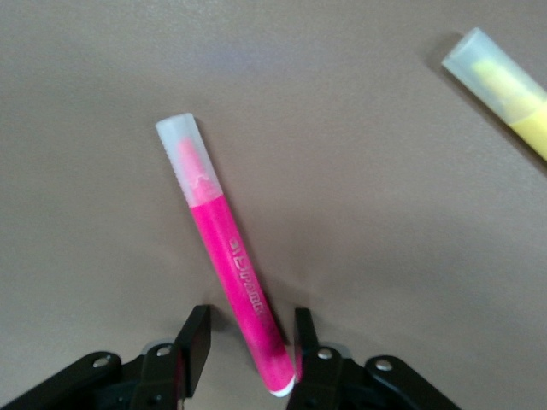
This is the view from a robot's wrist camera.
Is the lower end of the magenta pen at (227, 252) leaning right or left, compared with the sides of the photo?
Right
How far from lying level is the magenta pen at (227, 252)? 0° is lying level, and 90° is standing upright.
1 deg
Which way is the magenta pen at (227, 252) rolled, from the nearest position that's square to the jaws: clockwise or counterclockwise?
Counterclockwise
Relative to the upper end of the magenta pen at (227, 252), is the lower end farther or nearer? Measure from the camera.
Farther
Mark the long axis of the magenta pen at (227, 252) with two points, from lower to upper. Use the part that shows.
(288, 393) and (170, 117)
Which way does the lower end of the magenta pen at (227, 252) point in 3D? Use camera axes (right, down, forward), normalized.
x=0.36, y=0.92, z=0.16
